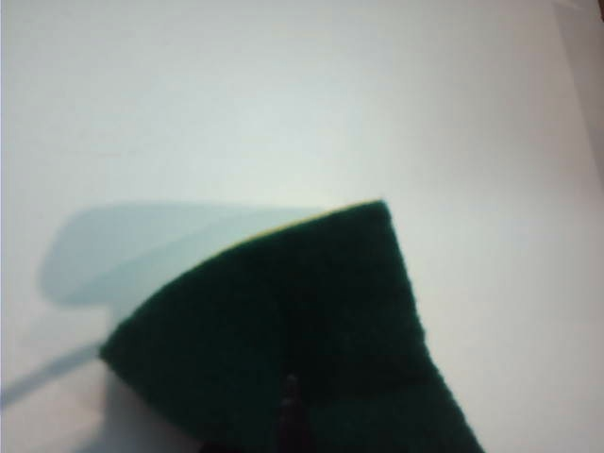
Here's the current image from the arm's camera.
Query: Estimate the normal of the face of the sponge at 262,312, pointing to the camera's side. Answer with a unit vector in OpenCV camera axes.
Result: [0.17, -0.06, -0.98]
